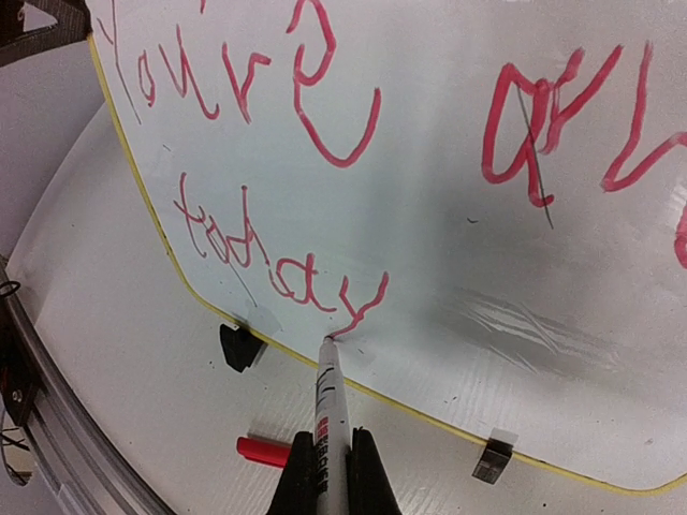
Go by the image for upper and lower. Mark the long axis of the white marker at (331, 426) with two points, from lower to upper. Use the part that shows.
(333, 514) and (329, 337)
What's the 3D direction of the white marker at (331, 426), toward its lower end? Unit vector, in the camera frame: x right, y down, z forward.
(0.04, 0.23, -0.97)
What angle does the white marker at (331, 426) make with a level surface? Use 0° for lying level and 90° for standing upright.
50 deg.
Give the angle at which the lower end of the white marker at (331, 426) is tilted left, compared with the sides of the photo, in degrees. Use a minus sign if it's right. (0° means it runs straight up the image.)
-1
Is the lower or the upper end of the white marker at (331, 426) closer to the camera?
Lower.
